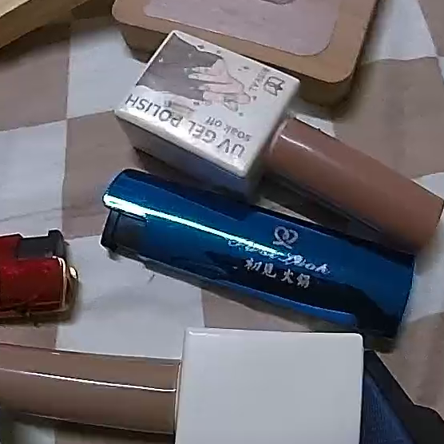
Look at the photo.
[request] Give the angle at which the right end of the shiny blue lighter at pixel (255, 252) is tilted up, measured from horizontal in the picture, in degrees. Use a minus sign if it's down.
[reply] -18
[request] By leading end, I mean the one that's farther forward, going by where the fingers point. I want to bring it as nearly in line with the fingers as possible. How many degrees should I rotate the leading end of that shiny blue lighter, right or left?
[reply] Turn it 70° right.
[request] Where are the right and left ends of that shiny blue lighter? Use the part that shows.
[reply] (407, 301) and (102, 202)
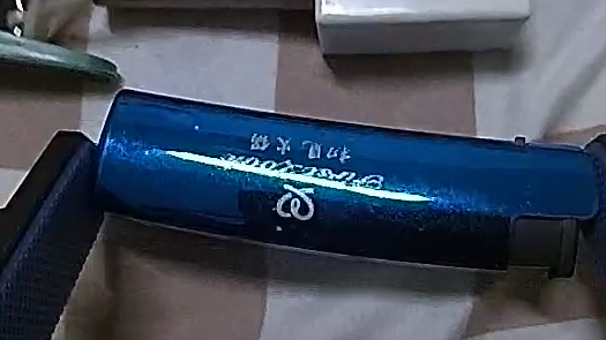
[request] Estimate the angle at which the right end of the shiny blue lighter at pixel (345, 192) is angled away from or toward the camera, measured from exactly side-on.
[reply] 0°.
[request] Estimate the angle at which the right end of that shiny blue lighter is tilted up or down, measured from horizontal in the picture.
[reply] 6° down.
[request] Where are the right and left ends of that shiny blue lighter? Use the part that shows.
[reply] (597, 208) and (94, 156)
